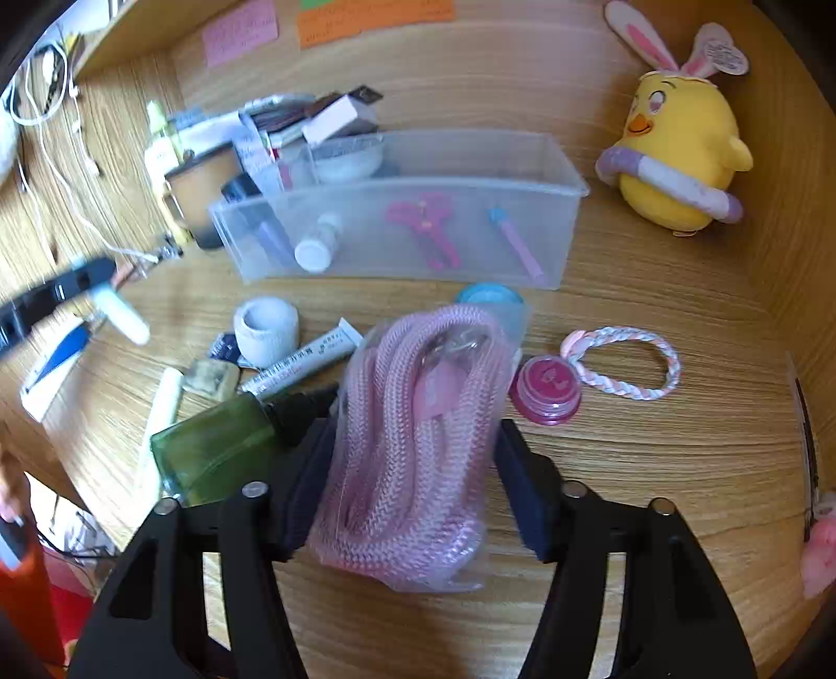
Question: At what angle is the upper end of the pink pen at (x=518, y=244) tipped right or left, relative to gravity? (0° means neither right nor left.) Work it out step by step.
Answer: Ends: upper (x=492, y=208); lower (x=542, y=282)
Axis, lower to upper (right, down, forward): [-0.64, -0.58, -0.51]
Up: [-0.11, -0.68, -0.73]
Result: Left by 33°

